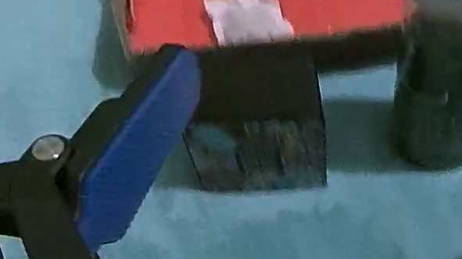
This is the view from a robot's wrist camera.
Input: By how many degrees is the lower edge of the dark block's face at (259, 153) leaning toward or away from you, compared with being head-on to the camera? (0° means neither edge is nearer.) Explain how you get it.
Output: Normal (right, down, forward): x=-0.01, y=0.79, z=-0.61
Result: Away by 55 degrees
